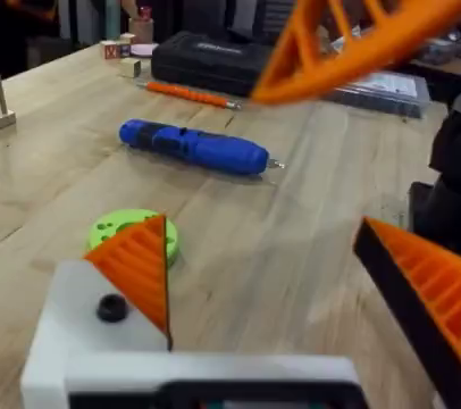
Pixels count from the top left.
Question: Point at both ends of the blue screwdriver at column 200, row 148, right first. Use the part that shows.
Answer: column 283, row 166 and column 119, row 130

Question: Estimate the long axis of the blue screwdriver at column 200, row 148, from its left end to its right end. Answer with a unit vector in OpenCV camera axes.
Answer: (0.95, 0.25, -0.16)

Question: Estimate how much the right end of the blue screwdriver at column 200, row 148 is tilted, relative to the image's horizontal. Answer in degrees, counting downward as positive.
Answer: 13

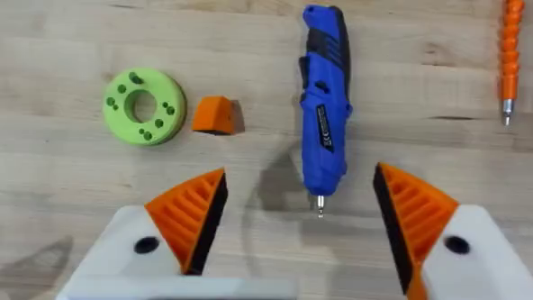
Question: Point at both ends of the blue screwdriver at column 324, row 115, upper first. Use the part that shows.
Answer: column 327, row 5 and column 321, row 217

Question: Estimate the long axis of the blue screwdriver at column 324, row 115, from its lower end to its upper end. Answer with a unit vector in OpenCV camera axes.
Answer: (0.04, -1.00, 0.06)

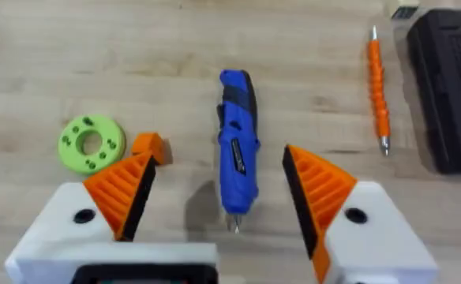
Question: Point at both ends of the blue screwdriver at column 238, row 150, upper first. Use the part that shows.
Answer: column 237, row 69 and column 239, row 233

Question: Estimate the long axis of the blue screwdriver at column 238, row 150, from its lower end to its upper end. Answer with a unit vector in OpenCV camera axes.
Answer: (0.00, -0.95, 0.30)

